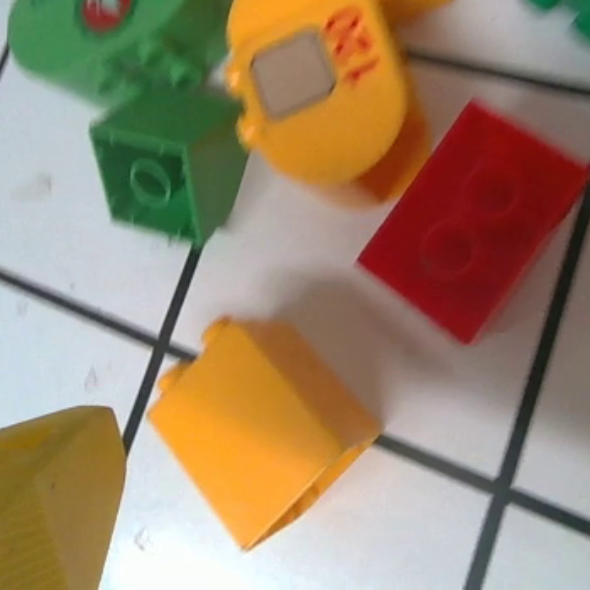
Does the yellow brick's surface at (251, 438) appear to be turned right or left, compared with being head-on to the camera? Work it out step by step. Normal (right, down, forward): [-0.37, -0.07, -0.93]
Result: left
